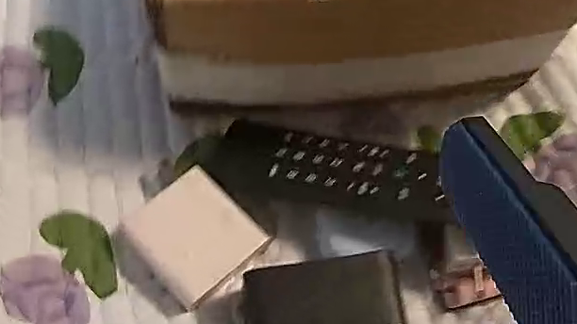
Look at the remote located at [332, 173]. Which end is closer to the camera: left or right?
right
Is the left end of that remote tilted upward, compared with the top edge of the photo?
yep
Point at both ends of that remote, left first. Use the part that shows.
[206, 148] and [459, 192]
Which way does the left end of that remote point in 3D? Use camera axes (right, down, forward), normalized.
(-0.95, -0.19, 0.22)
